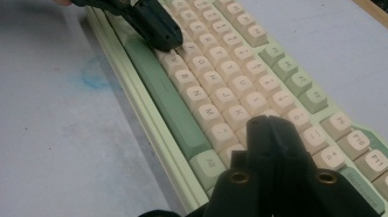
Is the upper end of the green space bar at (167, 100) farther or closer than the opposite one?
Farther.
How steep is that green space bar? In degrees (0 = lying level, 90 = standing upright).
0°.
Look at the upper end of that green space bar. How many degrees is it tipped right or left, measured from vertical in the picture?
Left by 30°.
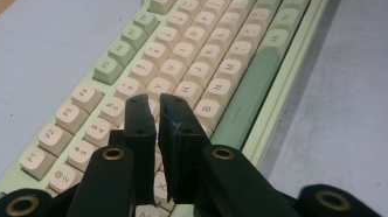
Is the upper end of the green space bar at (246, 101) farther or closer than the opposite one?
Farther.
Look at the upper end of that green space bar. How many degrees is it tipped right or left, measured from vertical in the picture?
Right by 26°.
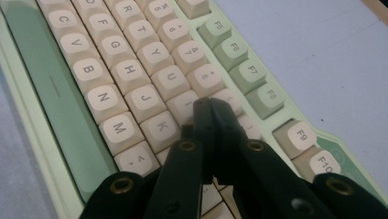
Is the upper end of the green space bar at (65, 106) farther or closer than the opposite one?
Farther.
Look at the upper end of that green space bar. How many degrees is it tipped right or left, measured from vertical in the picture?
Left by 25°.
